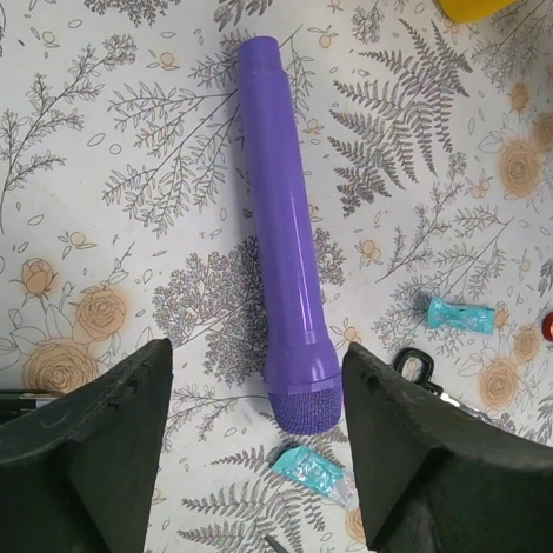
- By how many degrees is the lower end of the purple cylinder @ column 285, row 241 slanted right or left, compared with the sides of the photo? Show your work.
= Ends: lower column 311, row 433; upper column 256, row 37
Result: 8° right.
